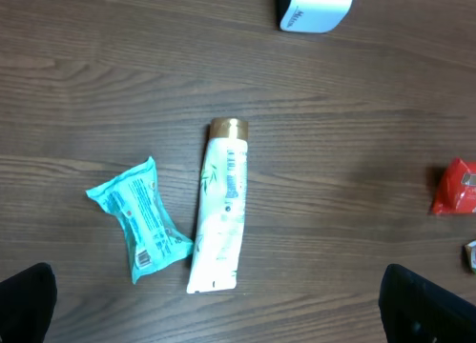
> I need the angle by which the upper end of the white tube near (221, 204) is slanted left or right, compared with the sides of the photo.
4° right
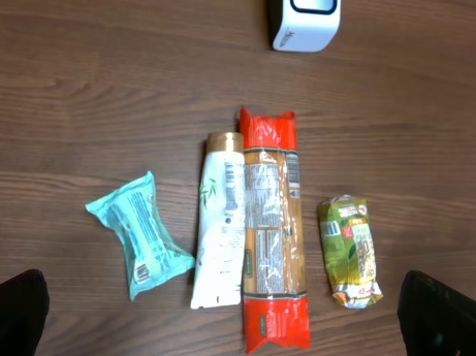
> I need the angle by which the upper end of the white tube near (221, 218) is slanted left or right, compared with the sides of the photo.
4° right
